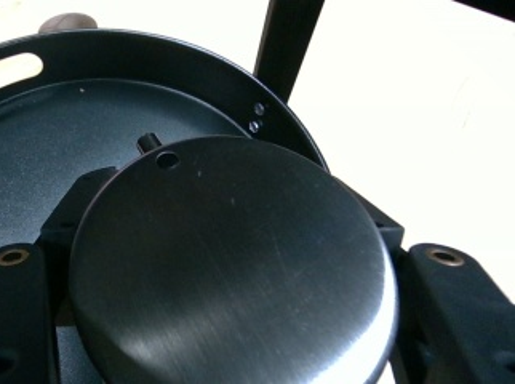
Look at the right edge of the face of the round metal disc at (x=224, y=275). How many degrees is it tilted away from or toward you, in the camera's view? 4° away
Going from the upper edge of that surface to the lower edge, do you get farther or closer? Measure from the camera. Closer
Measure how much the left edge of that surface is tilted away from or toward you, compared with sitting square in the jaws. 3° away
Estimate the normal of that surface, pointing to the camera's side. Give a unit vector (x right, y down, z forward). (0.13, -0.60, -0.79)
